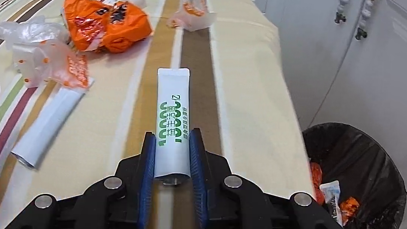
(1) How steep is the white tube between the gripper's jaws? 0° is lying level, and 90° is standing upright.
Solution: 1 degree
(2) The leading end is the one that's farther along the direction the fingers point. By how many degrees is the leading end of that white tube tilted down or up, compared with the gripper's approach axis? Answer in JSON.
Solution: {"direction": "up", "degrees": 26}
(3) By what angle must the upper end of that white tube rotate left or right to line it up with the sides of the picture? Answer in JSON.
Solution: {"turn": "left", "degrees": 1}
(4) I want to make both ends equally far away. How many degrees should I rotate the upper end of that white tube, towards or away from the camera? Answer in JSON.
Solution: {"turn": "towards", "degrees": 41}
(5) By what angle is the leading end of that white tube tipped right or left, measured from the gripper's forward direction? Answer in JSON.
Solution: {"direction": "right", "degrees": 1}
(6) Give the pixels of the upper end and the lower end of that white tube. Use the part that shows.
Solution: <174, 68> and <171, 179>
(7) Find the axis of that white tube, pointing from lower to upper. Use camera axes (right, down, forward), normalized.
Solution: x=-0.08, y=-0.76, z=0.65
